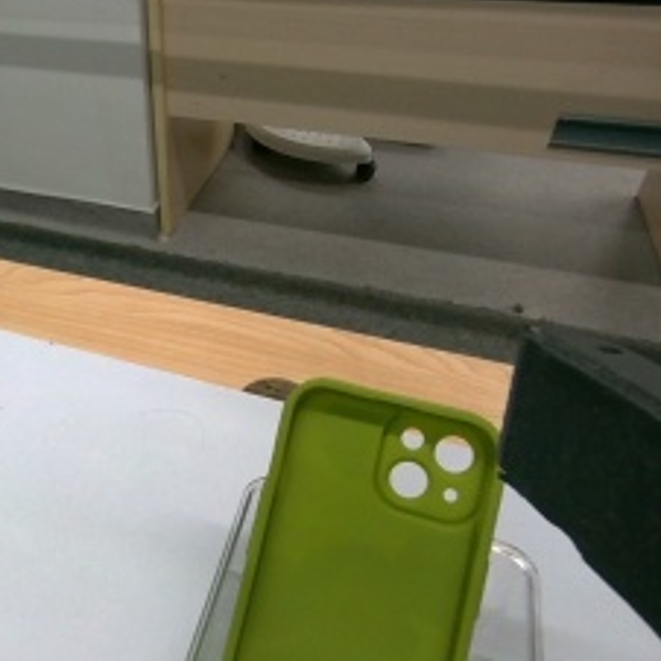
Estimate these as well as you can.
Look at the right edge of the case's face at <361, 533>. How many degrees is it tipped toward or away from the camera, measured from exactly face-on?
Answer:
4 degrees away
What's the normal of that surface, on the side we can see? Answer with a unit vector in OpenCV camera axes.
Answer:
(0.04, -0.17, -0.98)
